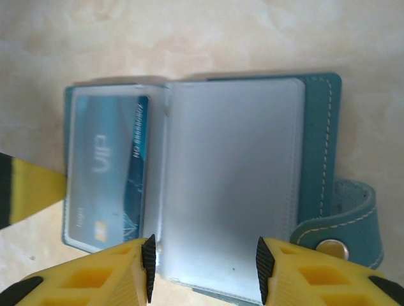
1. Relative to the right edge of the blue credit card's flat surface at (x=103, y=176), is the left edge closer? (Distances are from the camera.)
no
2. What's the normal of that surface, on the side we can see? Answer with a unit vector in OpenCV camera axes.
x=-0.40, y=-0.01, z=-0.92
